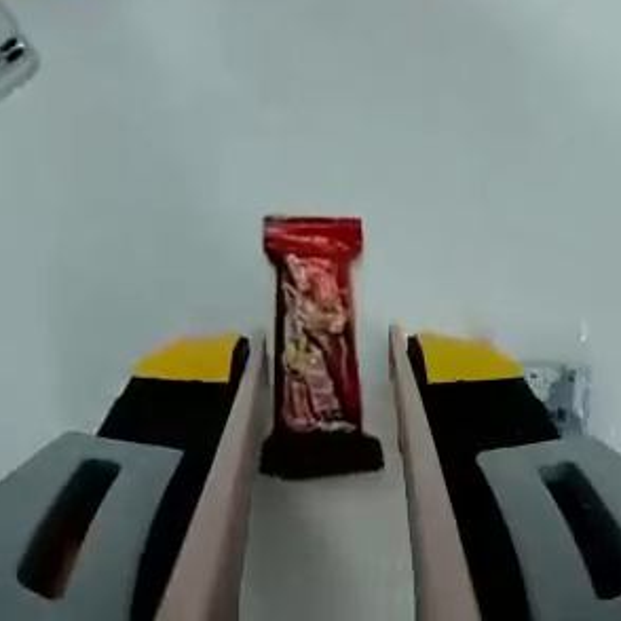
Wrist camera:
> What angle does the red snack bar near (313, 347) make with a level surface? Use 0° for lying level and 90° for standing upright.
2 deg
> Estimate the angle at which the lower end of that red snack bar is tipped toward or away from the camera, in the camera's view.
16 deg toward
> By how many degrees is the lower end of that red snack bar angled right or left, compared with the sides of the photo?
3 deg right
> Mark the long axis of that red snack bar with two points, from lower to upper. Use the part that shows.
(321, 476) and (307, 216)
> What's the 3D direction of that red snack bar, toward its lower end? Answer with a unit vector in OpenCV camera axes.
[0.04, 0.94, -0.34]
